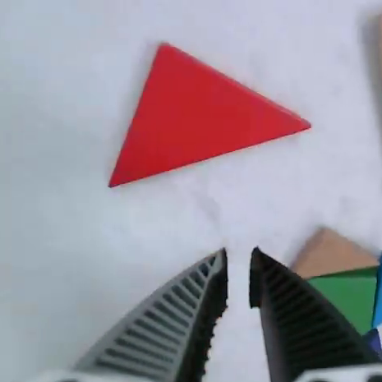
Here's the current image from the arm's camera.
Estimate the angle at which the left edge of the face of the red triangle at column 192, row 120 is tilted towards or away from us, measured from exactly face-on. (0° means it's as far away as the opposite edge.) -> 4° away
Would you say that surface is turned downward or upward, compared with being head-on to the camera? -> down
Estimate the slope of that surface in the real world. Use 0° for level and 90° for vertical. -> 1°
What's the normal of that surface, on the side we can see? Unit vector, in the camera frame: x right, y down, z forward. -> (-0.06, 0.45, -0.89)
